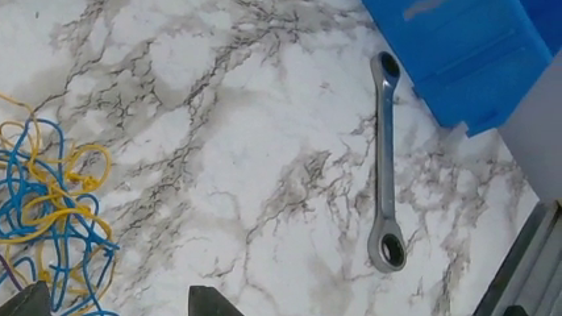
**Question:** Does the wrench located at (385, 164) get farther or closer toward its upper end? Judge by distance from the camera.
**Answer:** farther

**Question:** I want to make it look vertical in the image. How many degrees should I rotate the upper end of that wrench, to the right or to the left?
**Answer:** 0 deg

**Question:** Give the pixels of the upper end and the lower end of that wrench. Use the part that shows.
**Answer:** (384, 52) and (385, 271)

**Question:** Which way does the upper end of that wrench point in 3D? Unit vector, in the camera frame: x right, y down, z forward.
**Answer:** x=0.07, y=-0.82, z=0.57

